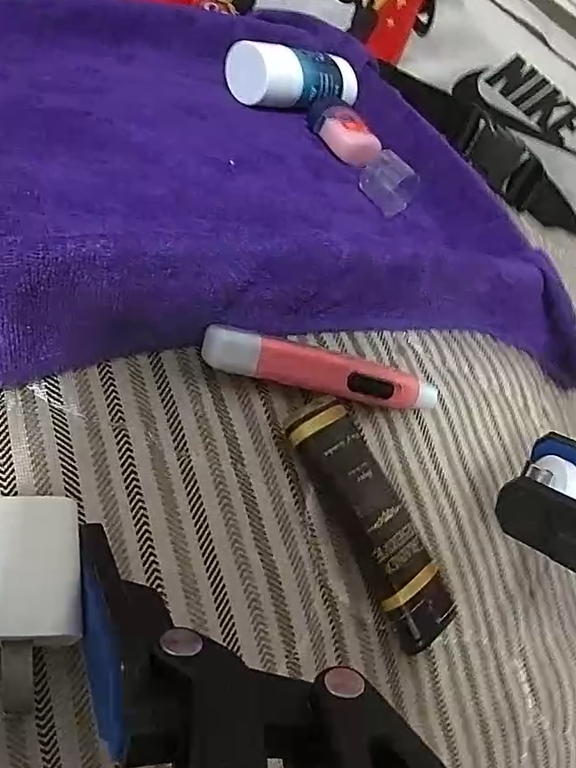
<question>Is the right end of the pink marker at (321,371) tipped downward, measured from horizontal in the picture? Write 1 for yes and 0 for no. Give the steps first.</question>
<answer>Ends: right (438,399); left (202,345)
Result: 1</answer>
